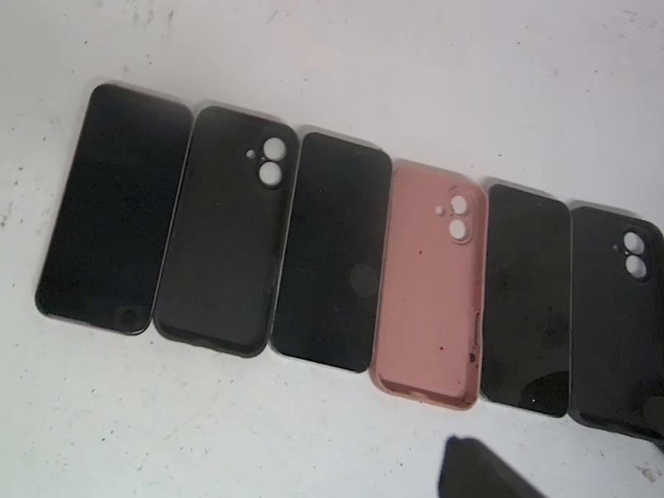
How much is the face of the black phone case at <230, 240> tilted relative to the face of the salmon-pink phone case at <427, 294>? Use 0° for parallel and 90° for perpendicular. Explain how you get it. Normal (right, down, forward): x=0.40, y=-0.15, z=-0.90
Other normal: x=0.42, y=-0.15, z=-0.89
Result: 1 degree
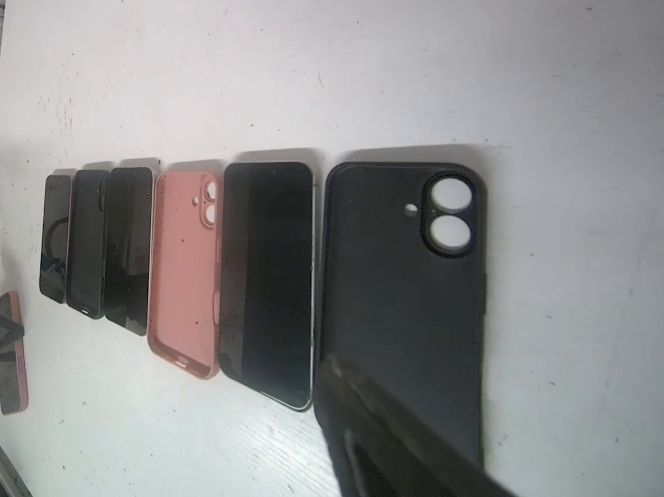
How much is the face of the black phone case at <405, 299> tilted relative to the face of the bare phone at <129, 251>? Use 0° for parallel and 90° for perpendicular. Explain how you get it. Normal (right, down, forward): x=-0.40, y=0.04, z=-0.92
Other normal: x=-0.40, y=0.06, z=-0.92
Result: 1 degree
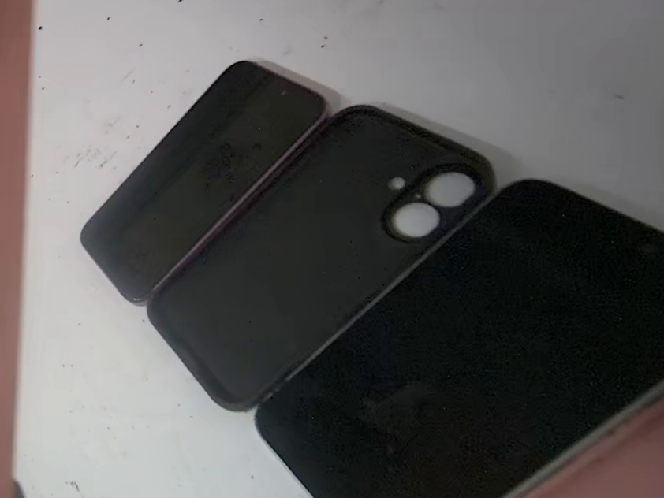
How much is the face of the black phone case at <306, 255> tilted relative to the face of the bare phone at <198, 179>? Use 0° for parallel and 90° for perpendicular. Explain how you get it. Normal (right, down, forward): x=-0.22, y=-0.39, z=-0.90
Other normal: x=-0.22, y=-0.38, z=-0.90
Result: 1 degree
